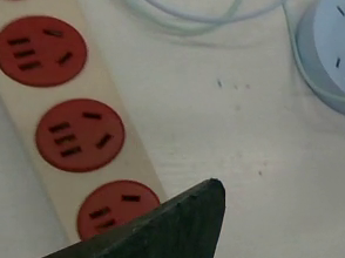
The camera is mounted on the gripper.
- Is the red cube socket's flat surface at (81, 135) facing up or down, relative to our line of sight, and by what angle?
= Up by 12°
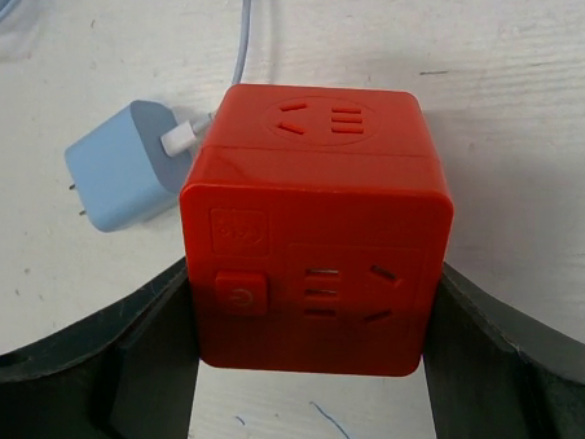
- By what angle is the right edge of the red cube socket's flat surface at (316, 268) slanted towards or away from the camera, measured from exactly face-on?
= Towards the camera by 2°
